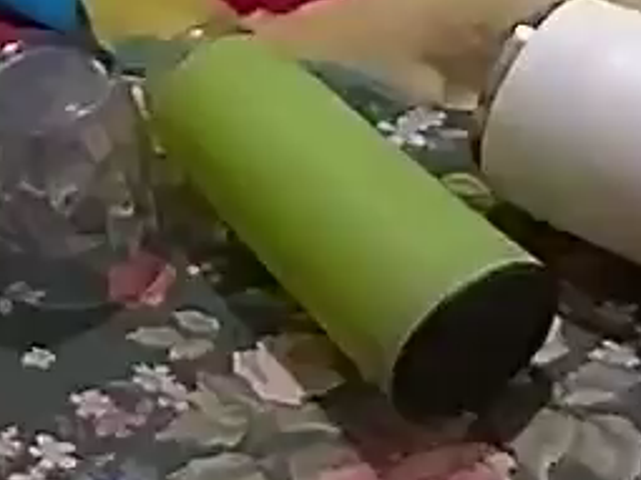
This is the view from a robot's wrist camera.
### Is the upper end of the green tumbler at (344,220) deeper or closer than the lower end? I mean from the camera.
deeper

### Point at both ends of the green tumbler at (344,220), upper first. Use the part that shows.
(184,51) and (509,382)

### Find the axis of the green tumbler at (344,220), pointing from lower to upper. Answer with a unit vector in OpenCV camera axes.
x=-0.54, y=-0.60, z=0.59

